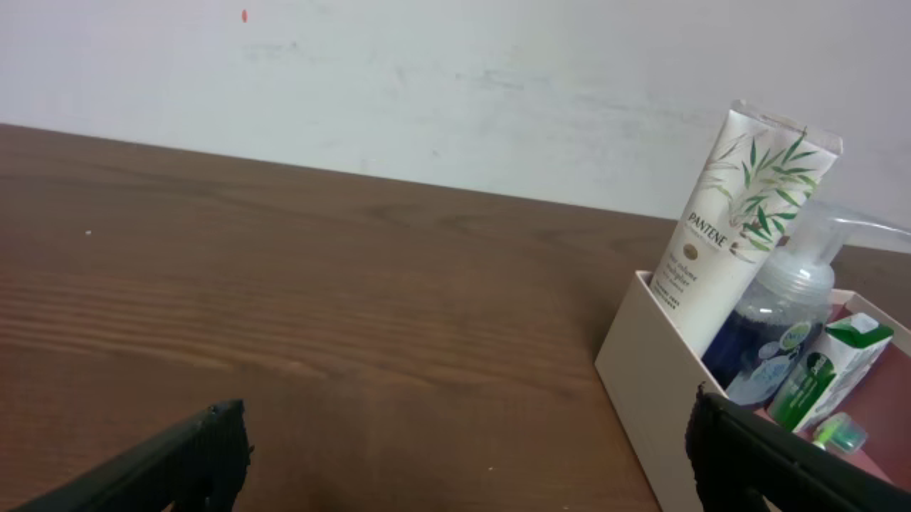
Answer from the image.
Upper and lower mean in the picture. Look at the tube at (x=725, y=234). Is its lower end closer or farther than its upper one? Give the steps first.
Ends: lower (x=668, y=341); upper (x=789, y=113)
Axis, upper to lower (right, down, forward): x=-0.21, y=0.87, z=0.45
Result: farther
